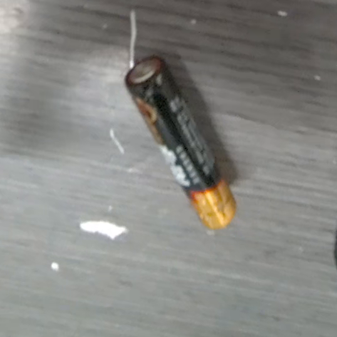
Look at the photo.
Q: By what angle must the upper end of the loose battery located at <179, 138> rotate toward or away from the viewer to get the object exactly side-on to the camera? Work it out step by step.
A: Ends: upper <138, 59>; lower <226, 226>
Axis, lower to upper (right, down, forward): x=-0.42, y=-0.66, z=-0.62
Result: turn it 38 degrees away from the viewer
